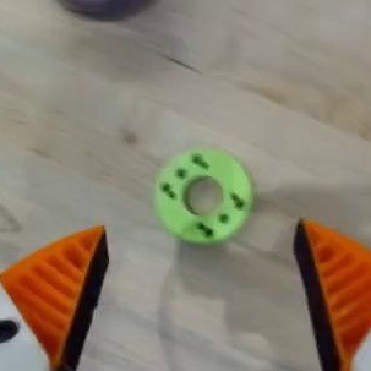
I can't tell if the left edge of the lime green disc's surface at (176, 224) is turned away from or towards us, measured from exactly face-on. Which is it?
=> away from us
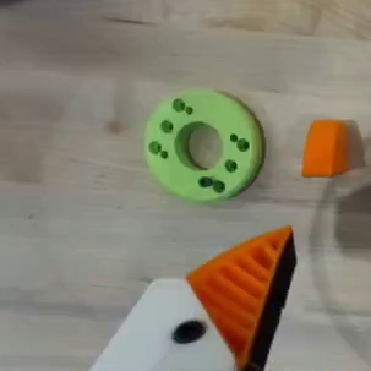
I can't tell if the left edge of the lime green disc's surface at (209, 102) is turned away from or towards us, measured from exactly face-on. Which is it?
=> away from us
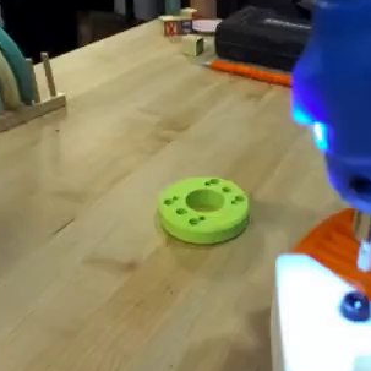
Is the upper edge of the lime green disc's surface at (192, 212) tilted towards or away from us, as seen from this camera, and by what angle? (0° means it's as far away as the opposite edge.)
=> 51° away from us
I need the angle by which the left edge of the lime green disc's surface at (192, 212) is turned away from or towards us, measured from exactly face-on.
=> 0°
